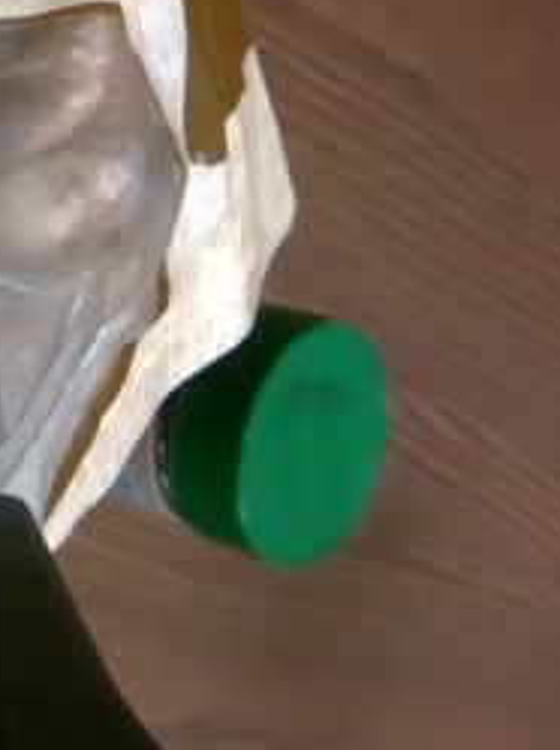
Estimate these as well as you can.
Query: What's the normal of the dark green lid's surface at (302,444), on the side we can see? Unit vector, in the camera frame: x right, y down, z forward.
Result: (0.79, 0.21, -0.57)
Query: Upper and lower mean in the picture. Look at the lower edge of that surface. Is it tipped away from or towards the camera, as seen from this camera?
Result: away
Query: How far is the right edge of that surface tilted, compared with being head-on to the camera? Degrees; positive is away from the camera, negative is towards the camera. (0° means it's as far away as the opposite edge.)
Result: 56
